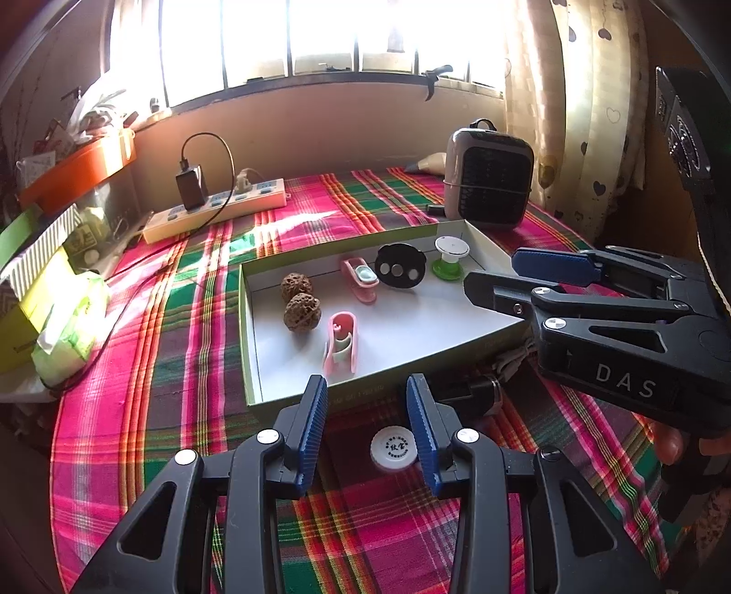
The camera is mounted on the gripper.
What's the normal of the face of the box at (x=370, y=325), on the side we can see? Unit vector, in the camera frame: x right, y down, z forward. x=0.00, y=-0.73, z=-0.68
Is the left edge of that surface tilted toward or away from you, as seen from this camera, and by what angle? toward by 1°
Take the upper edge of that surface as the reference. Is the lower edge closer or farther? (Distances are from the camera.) closer
